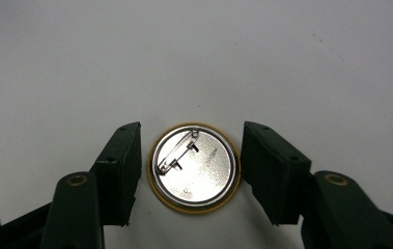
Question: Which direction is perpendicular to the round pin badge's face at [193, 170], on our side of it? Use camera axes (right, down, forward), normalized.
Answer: x=0.08, y=-0.45, z=-0.89

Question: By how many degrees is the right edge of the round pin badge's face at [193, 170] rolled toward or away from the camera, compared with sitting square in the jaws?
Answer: Toward by 1 degree.

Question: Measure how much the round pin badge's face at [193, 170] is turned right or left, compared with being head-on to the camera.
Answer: Right by 4 degrees.

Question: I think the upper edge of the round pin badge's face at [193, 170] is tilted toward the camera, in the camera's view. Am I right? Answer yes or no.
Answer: No.

